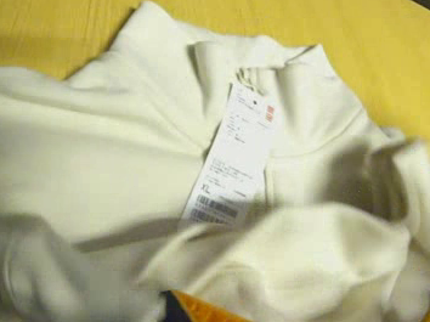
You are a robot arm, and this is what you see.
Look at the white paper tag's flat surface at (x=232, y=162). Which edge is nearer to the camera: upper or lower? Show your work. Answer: Normal (right, down, forward): [0.46, -0.26, -0.85]
Result: The lower edge.
